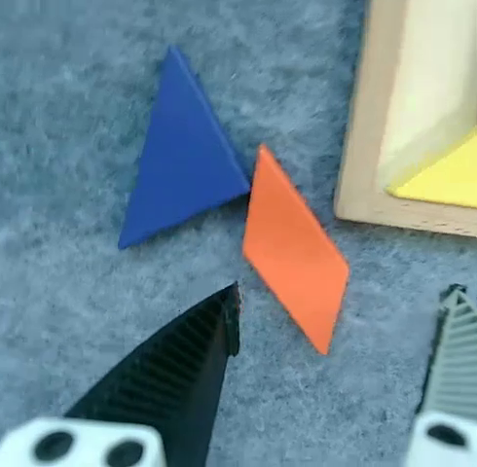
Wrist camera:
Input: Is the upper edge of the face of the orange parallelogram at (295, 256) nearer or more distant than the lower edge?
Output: nearer
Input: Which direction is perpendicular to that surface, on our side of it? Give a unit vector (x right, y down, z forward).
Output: x=-0.10, y=0.29, z=-0.95
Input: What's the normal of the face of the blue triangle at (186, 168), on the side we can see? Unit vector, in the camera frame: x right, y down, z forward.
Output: x=-0.06, y=0.35, z=-0.94
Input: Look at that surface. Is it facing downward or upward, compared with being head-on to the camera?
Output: downward
